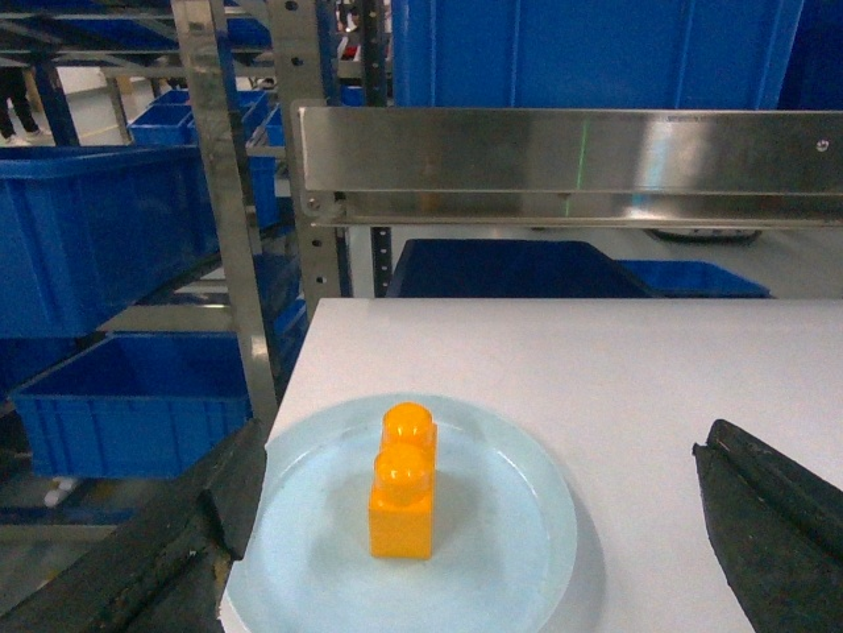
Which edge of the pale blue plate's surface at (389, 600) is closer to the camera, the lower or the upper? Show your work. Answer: Normal (right, down, forward): x=-0.02, y=-0.86, z=-0.51
Result: lower
